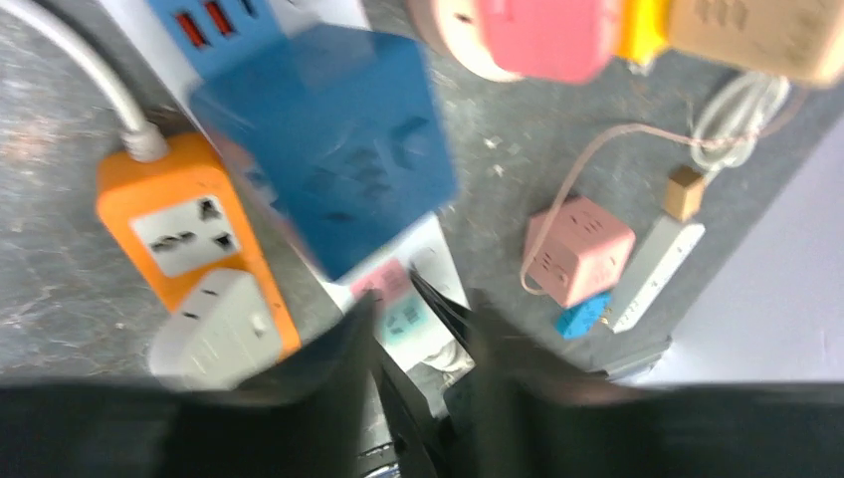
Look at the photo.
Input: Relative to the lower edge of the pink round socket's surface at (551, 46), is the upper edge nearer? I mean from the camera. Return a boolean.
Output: True
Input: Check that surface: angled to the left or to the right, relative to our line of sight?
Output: To the left
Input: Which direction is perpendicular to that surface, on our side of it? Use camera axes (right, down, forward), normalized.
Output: [-0.64, 0.68, -0.36]
